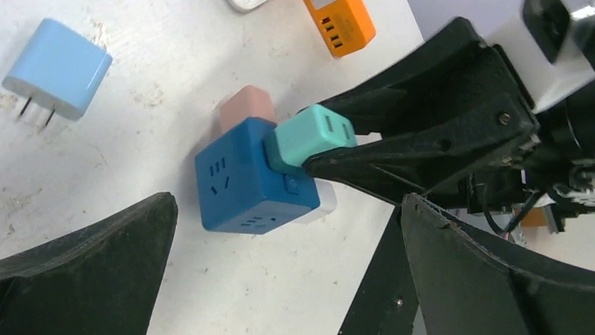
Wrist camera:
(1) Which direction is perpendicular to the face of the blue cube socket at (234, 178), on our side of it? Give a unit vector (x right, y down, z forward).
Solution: x=-0.61, y=-0.11, z=-0.78
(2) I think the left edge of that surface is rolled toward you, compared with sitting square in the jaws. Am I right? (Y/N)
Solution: N
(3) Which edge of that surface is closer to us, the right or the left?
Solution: Right
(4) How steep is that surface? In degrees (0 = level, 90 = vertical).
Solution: 84°
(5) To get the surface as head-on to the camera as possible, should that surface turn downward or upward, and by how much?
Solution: Turn it 7° down
